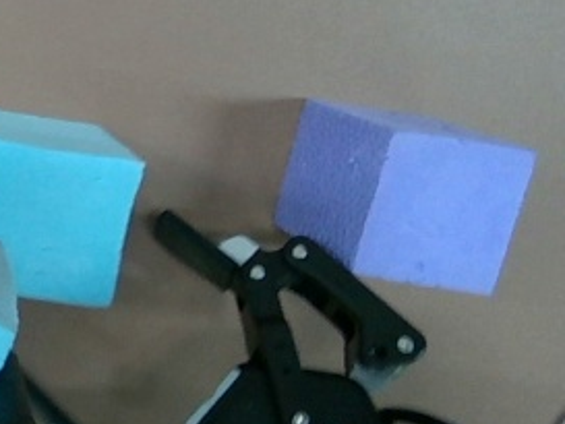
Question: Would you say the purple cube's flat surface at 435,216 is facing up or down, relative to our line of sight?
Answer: Down.

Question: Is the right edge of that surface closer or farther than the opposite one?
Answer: Farther.

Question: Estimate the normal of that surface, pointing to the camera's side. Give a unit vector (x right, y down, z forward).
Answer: x=0.46, y=0.32, z=-0.83

